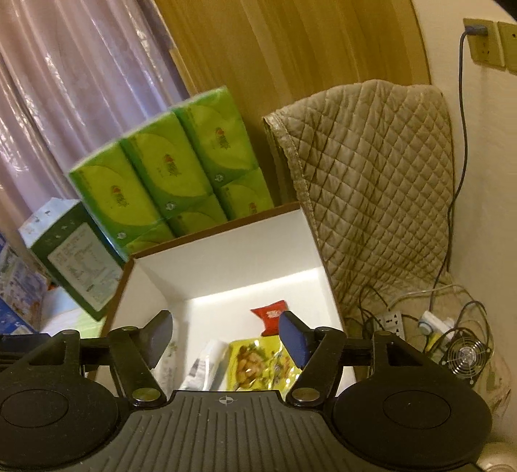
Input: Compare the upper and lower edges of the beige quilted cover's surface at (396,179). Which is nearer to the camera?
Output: The upper edge
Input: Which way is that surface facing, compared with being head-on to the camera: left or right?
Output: Right
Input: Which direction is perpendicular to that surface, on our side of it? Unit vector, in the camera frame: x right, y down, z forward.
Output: [0.16, 0.46, -0.87]
